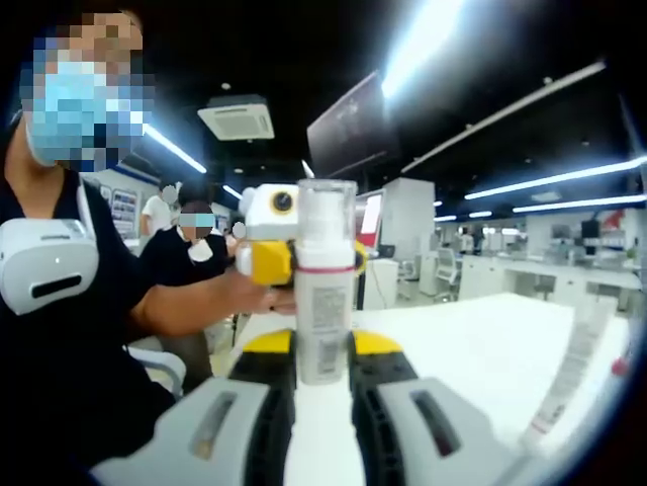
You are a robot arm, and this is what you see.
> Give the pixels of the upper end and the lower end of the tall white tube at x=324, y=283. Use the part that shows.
x=330, y=180 and x=318, y=385
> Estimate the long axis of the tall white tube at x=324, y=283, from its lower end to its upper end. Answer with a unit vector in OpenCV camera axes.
(0.05, -1.00, -0.05)
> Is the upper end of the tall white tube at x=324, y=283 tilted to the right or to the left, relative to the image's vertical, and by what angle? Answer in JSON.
{"direction": "right", "degrees": 3}
